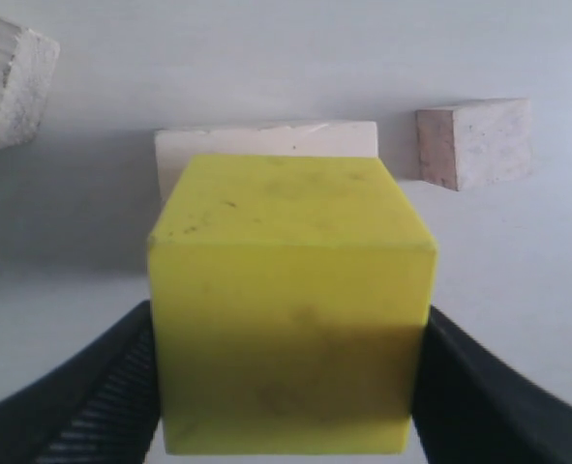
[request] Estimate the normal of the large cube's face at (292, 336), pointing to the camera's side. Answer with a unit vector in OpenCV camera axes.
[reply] x=0.03, y=0.42, z=-0.91
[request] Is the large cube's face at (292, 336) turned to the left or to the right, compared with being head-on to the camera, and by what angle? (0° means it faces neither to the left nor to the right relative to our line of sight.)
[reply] Right by 3 degrees
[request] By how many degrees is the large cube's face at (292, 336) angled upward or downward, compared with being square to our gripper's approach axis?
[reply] Down by 1 degree
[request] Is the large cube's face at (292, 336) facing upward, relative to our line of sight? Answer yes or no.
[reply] No
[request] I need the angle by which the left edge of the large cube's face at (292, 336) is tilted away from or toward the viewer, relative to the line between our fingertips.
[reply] Toward by 2 degrees
